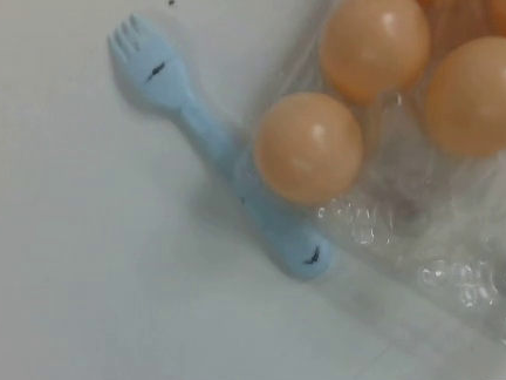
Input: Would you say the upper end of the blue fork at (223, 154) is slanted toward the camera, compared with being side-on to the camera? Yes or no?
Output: no
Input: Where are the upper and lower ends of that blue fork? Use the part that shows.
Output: (117, 27) and (323, 272)
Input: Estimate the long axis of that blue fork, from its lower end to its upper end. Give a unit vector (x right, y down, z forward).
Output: x=-0.62, y=-0.72, z=0.32
